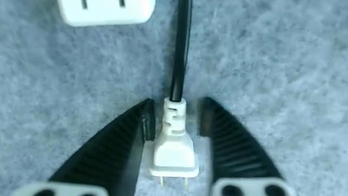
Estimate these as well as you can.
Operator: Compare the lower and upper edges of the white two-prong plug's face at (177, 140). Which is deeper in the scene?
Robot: The lower edge.
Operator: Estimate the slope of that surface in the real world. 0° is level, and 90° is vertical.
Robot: 7 degrees.
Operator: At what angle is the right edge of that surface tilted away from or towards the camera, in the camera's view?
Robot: 3 degrees towards the camera.
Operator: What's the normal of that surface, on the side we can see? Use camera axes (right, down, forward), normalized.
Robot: [-0.06, 0.47, -0.88]
